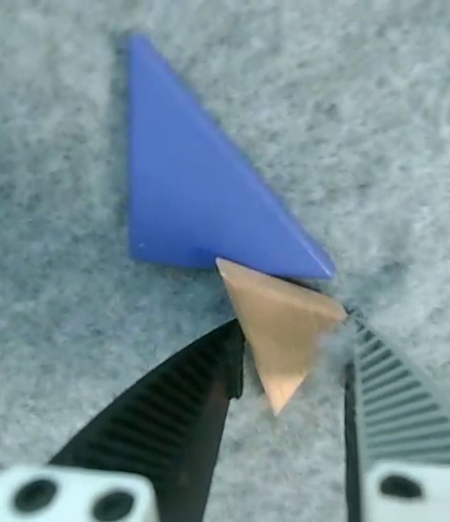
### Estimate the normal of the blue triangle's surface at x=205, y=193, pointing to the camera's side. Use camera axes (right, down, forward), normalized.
(-0.13, 0.34, -0.93)

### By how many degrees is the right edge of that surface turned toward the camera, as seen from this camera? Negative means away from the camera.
10

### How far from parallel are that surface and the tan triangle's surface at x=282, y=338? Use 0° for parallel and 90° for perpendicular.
11°

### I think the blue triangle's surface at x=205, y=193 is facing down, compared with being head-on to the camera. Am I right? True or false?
True

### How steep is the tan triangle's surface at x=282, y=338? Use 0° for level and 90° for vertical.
11°

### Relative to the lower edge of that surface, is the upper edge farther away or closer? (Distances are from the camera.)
Closer

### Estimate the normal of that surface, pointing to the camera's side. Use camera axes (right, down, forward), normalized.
(0.04, 0.43, -0.90)

